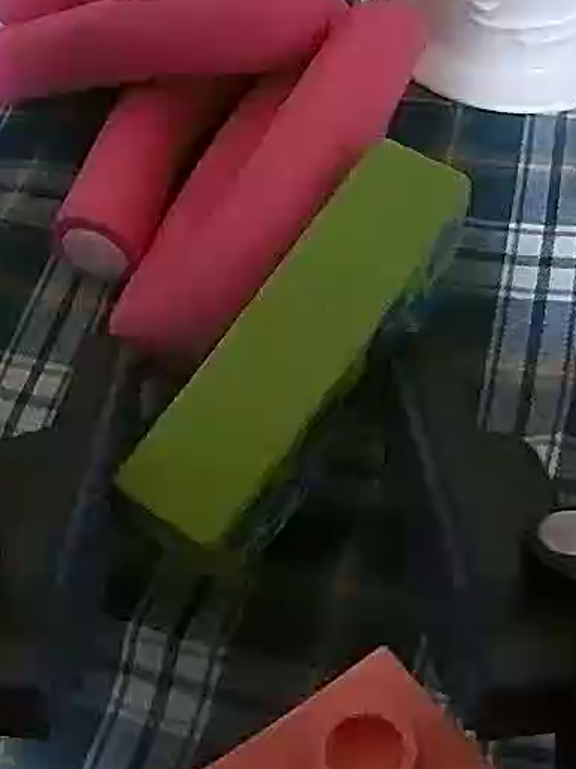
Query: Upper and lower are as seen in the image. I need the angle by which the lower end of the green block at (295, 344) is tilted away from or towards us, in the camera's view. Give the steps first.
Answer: Ends: lower (154, 531); upper (432, 152)
Axis, upper to lower (right, down, forward): (-0.57, 0.79, -0.20)
Result: towards by 15 degrees
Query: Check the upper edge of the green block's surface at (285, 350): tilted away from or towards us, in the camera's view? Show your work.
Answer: Normal (right, down, forward): (-0.04, -0.27, -0.96)
Result: away
